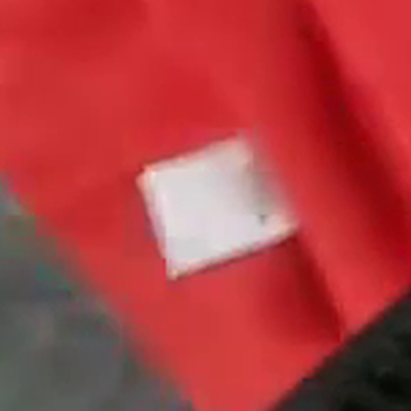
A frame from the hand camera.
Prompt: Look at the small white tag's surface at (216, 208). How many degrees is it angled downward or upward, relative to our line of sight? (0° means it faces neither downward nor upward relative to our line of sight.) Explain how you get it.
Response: Normal (right, down, forward): (-0.16, 0.01, -0.99)
Result: 1 deg downward.

